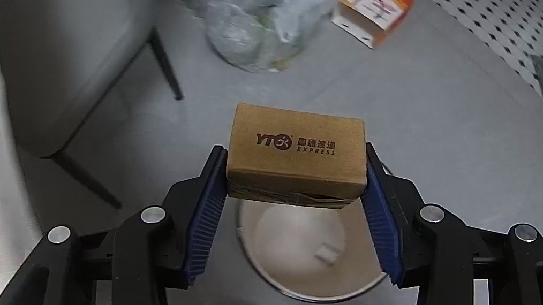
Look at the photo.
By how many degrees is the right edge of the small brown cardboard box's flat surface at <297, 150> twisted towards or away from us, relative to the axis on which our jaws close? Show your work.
Normal (right, down, forward): [0.08, -0.36, -0.93]
Line between the fingertips: [1.00, 0.01, -0.04]
Result: 6 degrees away from us
